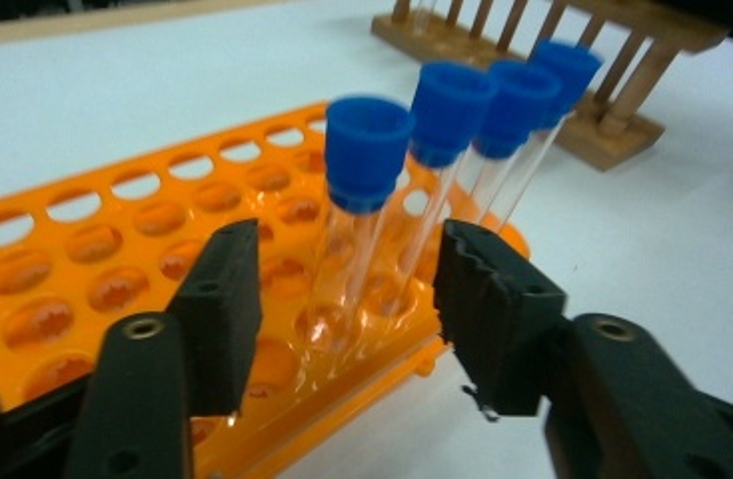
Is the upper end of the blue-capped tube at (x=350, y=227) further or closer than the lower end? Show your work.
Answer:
Ends: upper (x=379, y=98); lower (x=322, y=352)
Axis, lower to upper (right, down, forward): x=0.17, y=-0.63, z=-0.76
Result: closer
